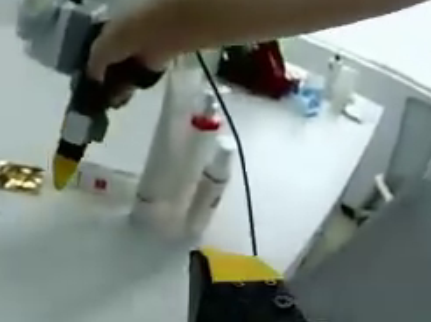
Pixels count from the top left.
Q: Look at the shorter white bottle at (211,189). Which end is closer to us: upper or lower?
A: Upper.
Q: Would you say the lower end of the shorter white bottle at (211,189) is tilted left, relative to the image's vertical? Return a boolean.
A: True
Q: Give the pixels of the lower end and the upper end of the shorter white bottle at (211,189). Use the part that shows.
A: (188,237) and (231,140)
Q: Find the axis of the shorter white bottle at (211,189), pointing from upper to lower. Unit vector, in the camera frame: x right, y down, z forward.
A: (-0.34, 0.85, 0.40)
